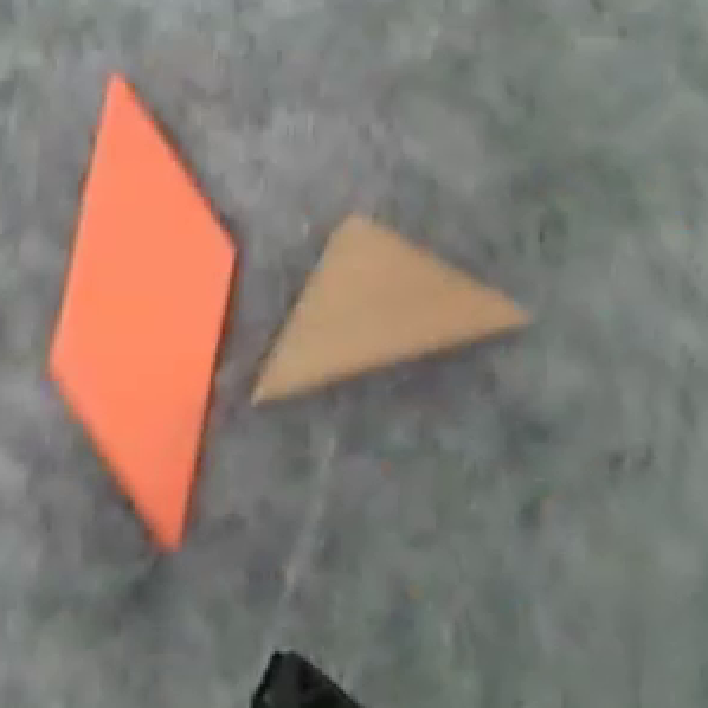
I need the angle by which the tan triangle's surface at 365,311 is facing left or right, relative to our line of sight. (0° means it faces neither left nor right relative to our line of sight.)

17° right

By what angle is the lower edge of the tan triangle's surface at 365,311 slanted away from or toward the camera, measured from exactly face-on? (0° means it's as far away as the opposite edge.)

15° toward

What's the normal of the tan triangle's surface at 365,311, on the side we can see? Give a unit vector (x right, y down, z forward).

x=0.28, y=-0.21, z=-0.94

